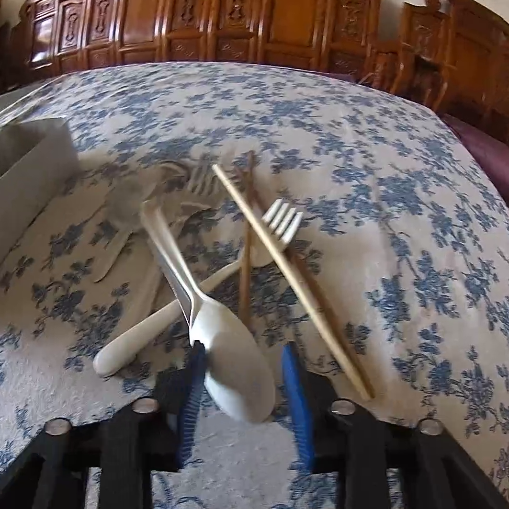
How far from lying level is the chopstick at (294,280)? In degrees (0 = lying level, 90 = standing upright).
5 degrees
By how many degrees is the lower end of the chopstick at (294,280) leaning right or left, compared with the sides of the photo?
33 degrees right
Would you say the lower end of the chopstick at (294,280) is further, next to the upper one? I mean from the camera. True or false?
false
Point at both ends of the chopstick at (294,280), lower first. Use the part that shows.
(368,400) and (214,164)
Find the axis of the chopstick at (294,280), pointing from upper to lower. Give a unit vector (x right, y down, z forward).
[0.46, 0.74, -0.49]
